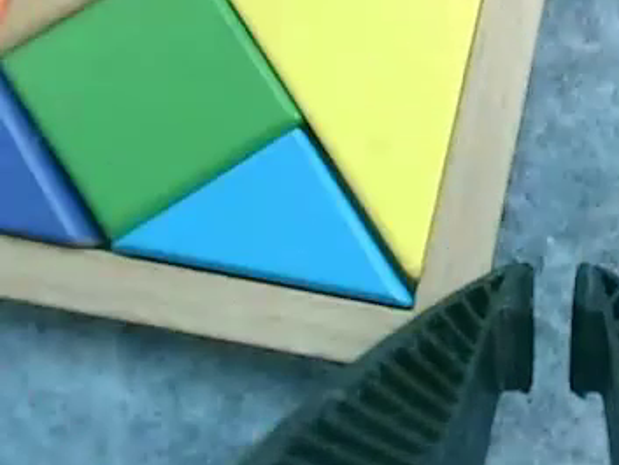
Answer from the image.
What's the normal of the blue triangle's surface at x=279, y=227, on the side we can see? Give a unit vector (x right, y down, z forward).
(-0.26, -0.03, -0.96)
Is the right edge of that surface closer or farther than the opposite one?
Closer.
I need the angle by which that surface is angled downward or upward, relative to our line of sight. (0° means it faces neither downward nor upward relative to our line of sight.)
2° up.
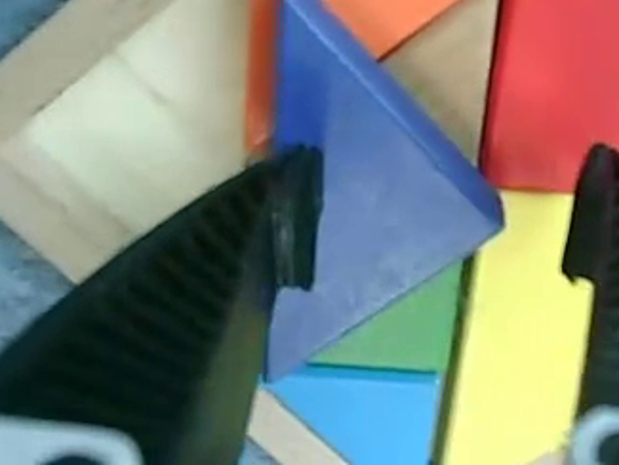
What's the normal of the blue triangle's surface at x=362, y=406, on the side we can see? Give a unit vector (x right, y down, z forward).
(-0.08, 0.61, -0.79)
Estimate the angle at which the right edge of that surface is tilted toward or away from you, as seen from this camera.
2° toward.
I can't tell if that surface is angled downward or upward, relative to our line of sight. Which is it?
Down.
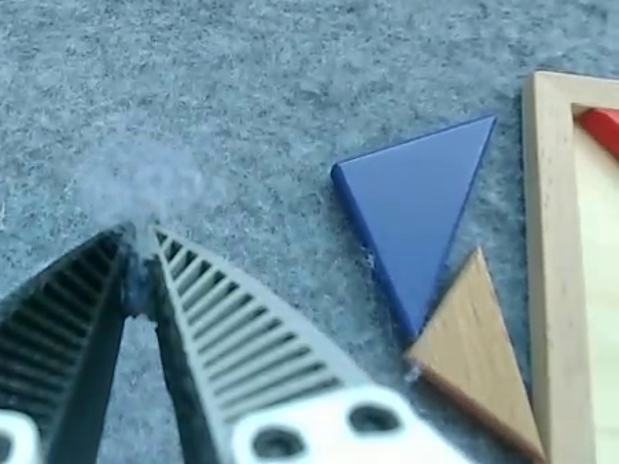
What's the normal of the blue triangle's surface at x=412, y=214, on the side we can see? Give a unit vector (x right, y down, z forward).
(0.18, -0.26, -0.95)
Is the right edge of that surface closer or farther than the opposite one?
Farther.
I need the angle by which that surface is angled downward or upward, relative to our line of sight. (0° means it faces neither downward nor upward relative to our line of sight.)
18° up.
